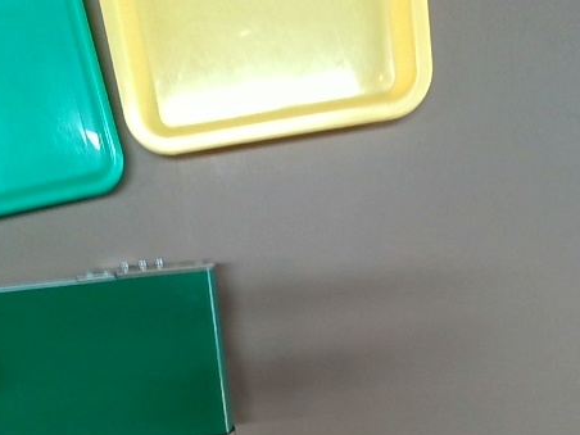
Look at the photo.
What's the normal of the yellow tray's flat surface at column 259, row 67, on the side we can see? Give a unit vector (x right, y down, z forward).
(0.04, 0.05, -1.00)
